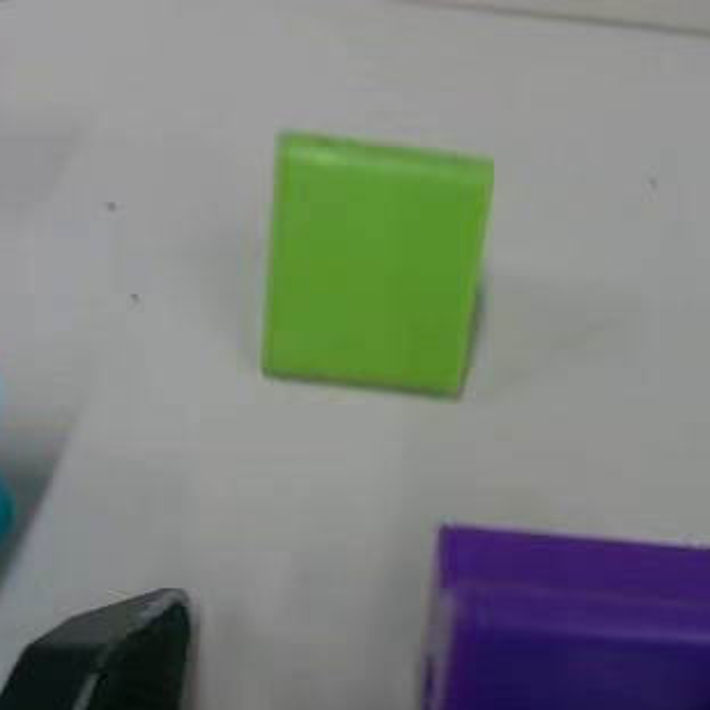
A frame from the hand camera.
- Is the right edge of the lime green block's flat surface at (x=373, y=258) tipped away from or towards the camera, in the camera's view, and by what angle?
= 1° away
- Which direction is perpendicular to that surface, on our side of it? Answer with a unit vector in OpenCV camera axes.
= (0.00, 0.15, -0.99)
